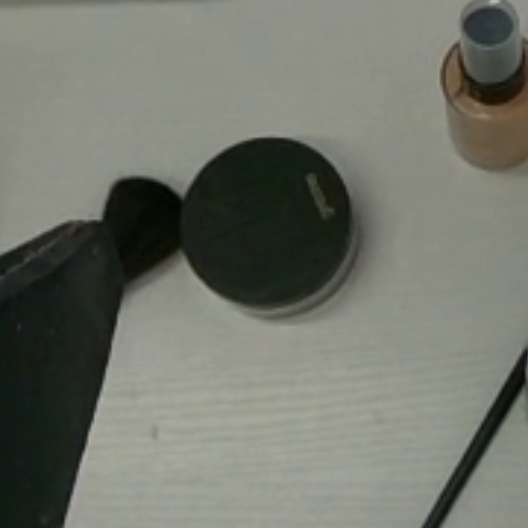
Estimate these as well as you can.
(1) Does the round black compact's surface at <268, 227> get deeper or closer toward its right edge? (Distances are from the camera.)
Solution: Closer
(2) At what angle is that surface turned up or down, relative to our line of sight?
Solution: Up by 11 degrees
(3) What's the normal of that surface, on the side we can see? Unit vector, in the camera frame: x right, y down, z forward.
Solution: x=-0.22, y=-0.15, z=-0.96
